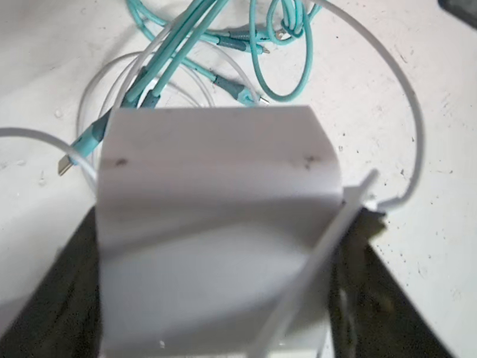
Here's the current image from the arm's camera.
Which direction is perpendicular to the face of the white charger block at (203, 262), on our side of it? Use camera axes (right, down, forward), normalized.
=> (0.14, 0.53, -0.83)
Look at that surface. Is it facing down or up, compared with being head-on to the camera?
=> Down.
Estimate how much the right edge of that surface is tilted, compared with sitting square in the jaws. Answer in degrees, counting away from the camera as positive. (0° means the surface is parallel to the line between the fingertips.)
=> 4
